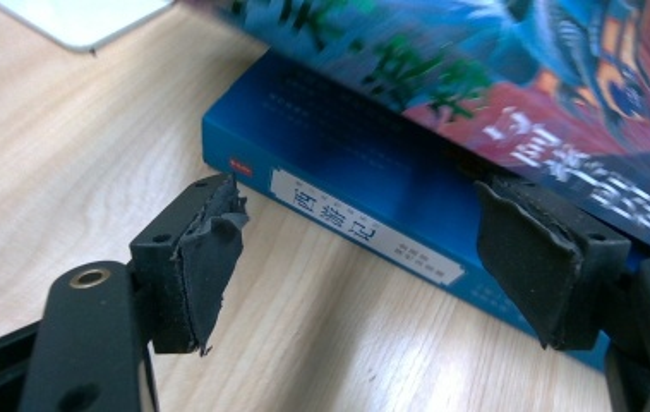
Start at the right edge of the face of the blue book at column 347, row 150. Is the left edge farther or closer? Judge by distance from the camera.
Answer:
Closer.
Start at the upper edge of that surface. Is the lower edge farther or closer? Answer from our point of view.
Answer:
Closer.
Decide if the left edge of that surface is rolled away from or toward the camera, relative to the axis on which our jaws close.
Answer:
Toward.
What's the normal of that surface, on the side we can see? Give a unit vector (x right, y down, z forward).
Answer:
(0.18, -0.46, -0.87)
